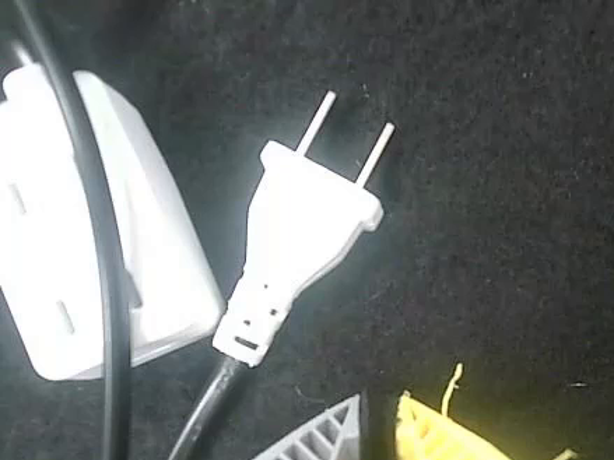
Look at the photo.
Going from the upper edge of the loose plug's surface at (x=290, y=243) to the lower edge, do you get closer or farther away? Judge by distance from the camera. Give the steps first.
Normal (right, down, forward): (-0.20, -0.16, -0.97)
Result: closer
